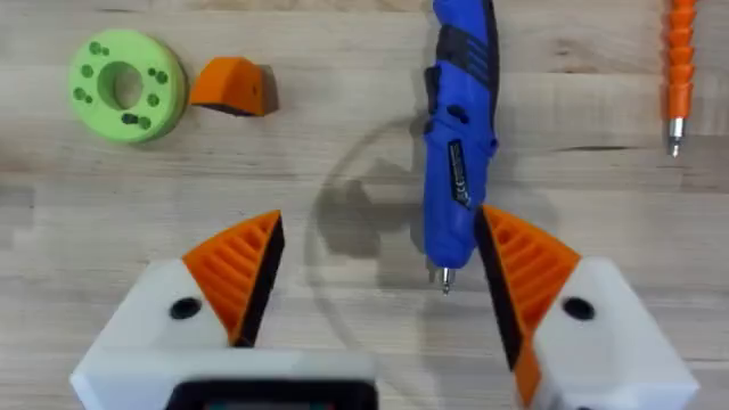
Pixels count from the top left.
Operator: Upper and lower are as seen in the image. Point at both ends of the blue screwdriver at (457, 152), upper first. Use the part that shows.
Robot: (468, 0) and (446, 293)
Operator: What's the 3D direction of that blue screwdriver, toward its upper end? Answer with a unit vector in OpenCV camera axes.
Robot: x=0.07, y=-1.00, z=-0.06
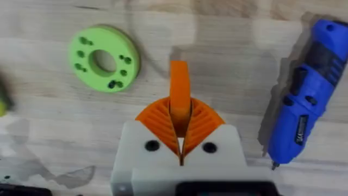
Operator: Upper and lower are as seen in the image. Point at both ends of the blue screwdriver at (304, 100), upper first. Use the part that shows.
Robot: (340, 21) and (273, 170)
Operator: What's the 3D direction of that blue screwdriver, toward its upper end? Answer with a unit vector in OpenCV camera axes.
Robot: x=0.09, y=-0.88, z=-0.47
